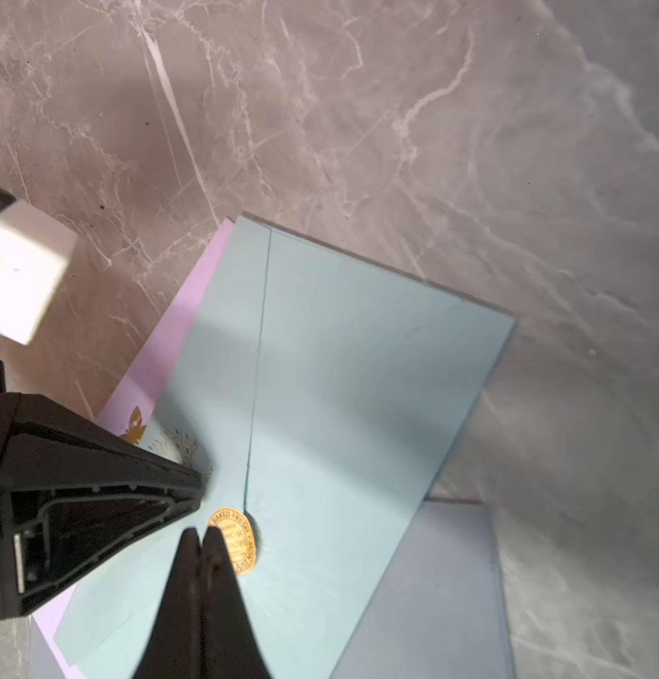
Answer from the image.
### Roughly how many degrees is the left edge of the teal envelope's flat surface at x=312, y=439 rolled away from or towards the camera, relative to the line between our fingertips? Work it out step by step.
Normal (right, down, forward): (-0.15, -0.11, -0.98)
Line between the fingertips: (0.95, 0.00, 0.31)
Result: Away by 26 degrees

